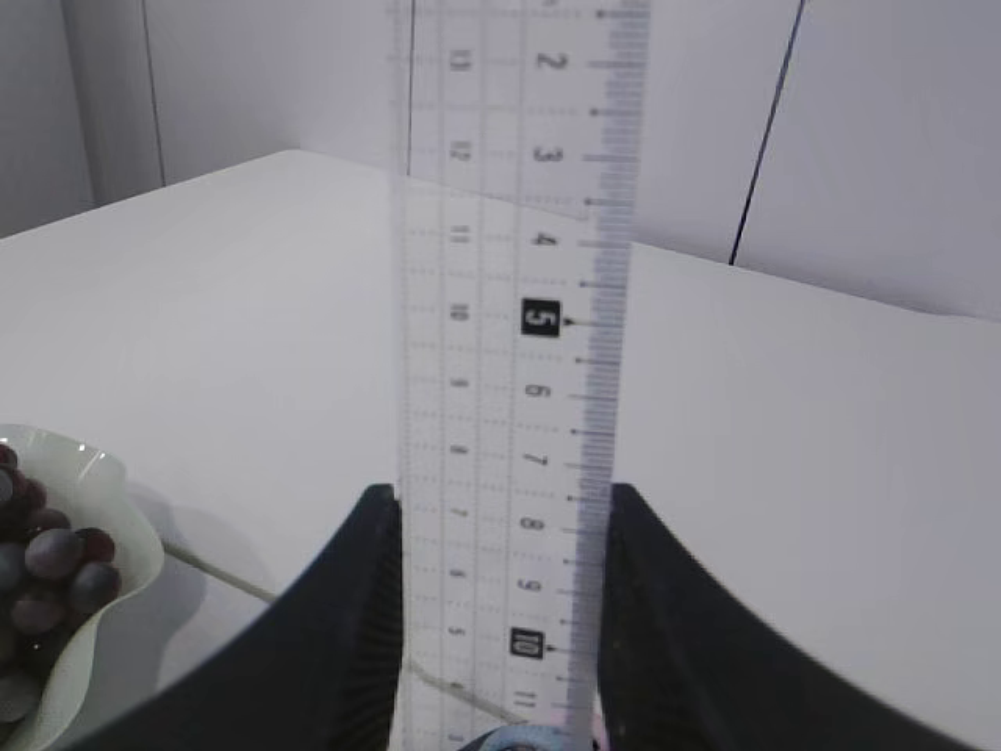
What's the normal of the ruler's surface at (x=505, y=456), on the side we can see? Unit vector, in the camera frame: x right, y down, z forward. (-0.17, 0.32, -0.93)
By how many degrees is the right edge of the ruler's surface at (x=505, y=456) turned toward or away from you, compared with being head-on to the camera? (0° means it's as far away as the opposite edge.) 10° toward
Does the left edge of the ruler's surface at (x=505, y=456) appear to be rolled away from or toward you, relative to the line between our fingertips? Away
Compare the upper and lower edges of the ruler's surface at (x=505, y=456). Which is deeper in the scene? Lower
